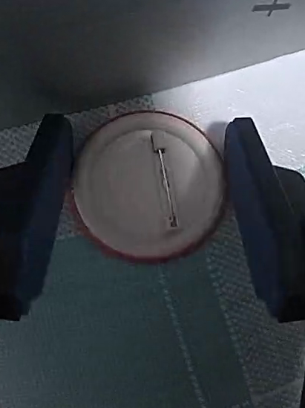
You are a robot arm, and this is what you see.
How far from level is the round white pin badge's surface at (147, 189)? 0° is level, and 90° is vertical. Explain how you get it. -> Normal (right, down, forward): x=0.05, y=-0.16, z=-0.99
Up: x=0.06, y=-0.14, z=-0.99
Result: 1 degree.
